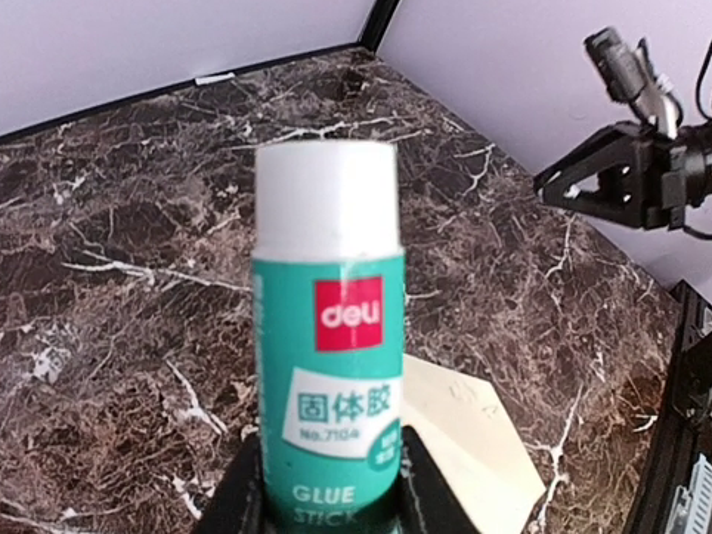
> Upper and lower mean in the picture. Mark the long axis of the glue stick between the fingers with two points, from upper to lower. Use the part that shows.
[336, 141] and [320, 532]
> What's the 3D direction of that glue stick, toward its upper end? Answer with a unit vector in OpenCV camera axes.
(0.04, -0.99, -0.14)
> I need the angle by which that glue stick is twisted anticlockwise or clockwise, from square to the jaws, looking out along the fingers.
3 degrees clockwise.
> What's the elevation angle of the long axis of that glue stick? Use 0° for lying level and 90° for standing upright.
45 degrees.
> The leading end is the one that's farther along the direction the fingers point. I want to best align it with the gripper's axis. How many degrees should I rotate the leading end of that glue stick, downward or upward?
Turn it 65 degrees down.
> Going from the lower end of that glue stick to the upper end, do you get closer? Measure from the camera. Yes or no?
Yes.
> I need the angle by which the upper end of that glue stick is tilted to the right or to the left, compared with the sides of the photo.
2 degrees right.
